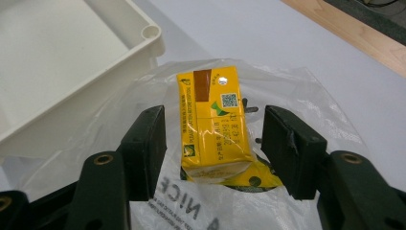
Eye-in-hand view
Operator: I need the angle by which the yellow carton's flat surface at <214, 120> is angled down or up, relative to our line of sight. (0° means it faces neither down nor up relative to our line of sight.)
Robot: Up by 21°.
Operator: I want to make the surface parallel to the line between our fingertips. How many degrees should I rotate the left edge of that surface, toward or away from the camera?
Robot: Turn it toward the camera by 5°.
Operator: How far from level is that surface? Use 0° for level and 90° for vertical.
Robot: 2°.
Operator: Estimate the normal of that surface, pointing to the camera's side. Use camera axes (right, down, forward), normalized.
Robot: x=-0.08, y=-0.37, z=-0.92
